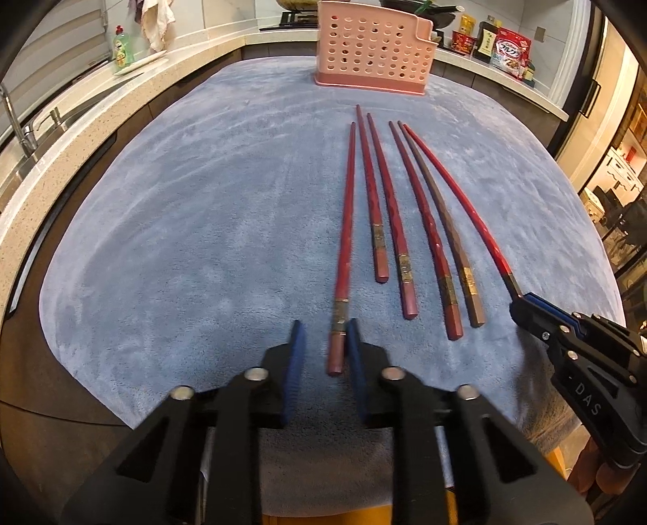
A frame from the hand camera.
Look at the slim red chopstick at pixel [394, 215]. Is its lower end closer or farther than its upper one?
Closer
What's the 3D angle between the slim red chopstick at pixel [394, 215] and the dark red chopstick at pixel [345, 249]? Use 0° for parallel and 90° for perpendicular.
5 degrees
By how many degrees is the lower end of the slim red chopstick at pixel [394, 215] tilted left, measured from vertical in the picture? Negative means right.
-12
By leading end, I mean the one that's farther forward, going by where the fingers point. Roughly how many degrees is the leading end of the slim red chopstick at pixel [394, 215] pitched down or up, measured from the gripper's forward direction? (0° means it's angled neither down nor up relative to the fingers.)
Up by 43 degrees
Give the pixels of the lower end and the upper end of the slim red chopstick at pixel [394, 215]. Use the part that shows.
[410, 319] and [368, 113]
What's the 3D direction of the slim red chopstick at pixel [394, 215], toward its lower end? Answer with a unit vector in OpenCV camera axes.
[-0.02, 0.85, -0.53]
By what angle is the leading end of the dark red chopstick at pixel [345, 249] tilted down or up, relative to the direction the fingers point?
Up by 44 degrees
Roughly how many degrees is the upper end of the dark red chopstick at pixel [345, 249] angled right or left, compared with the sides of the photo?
Right by 4 degrees
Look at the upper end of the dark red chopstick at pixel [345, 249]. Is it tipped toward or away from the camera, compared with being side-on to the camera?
Away
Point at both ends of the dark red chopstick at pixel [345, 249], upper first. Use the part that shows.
[352, 122] and [334, 376]
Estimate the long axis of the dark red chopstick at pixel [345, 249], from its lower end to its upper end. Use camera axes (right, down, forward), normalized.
[0.11, -0.85, 0.51]
